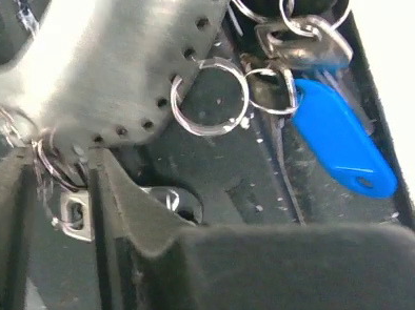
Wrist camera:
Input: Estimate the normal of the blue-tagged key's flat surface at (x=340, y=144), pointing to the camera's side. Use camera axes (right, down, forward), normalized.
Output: (-0.35, 0.50, -0.79)
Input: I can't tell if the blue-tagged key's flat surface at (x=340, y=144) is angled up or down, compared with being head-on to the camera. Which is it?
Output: down
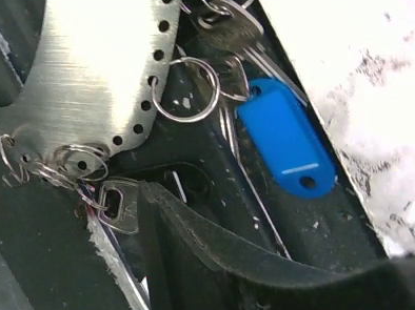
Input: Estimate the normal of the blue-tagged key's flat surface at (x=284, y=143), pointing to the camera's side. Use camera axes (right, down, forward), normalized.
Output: (-0.17, 0.30, -0.94)
